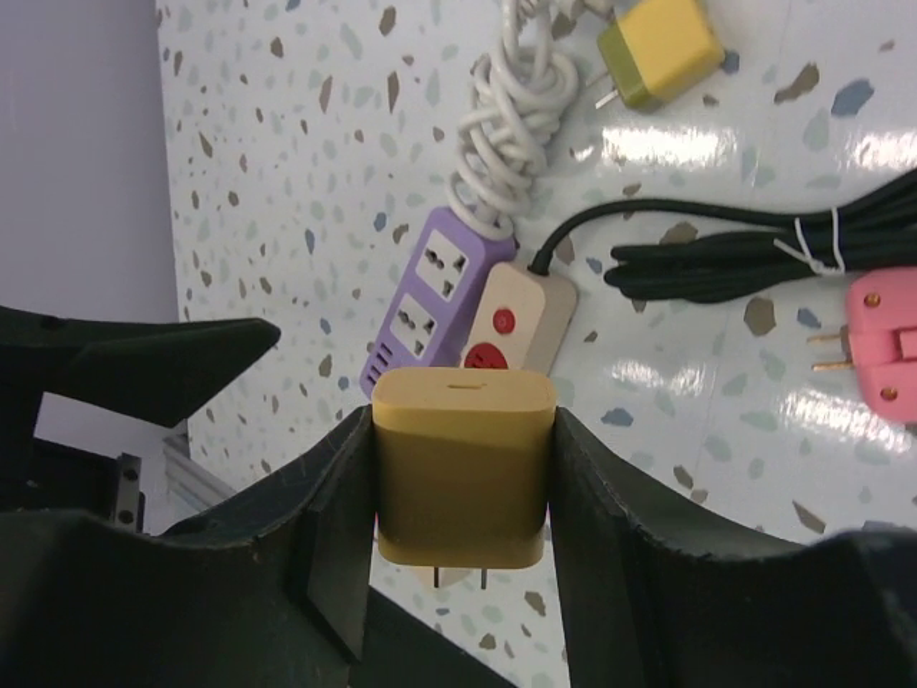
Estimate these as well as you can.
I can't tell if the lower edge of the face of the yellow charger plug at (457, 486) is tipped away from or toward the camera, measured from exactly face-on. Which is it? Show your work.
Normal (right, down, forward): x=-0.06, y=0.24, z=-0.97
Result: Away.
